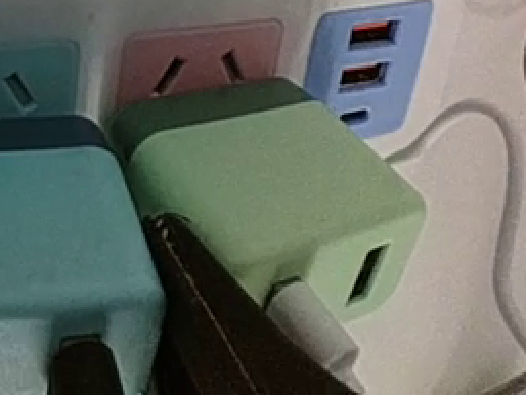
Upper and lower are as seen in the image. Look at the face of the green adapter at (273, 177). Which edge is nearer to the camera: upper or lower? The lower edge.
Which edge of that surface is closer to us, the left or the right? The left edge.
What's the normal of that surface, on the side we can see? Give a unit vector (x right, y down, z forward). x=0.21, y=-0.76, z=-0.62
